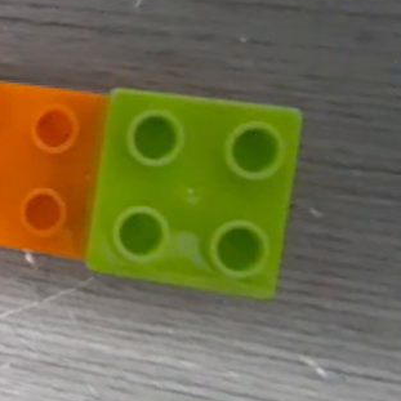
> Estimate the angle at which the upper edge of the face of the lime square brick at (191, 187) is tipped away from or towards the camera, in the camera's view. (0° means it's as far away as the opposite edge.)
Towards the camera by 2°.
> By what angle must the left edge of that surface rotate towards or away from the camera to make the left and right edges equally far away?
Turn it away from the camera by 6°.
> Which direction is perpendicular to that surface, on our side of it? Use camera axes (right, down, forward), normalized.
x=0.12, y=0.04, z=-0.99
